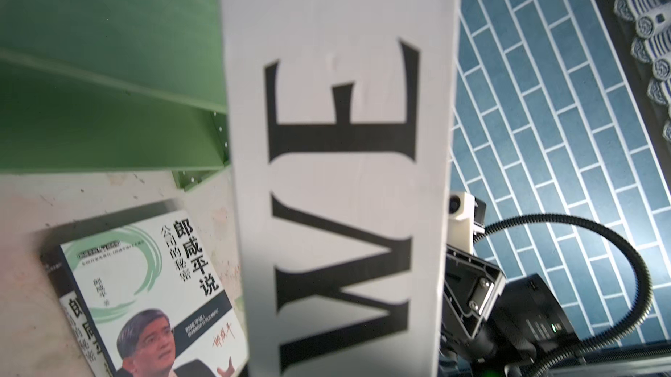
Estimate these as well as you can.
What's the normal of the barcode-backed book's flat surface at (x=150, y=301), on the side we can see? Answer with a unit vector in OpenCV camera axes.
[0.82, -0.39, -0.42]
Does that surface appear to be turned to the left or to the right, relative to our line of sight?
to the right
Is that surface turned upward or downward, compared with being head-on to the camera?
upward
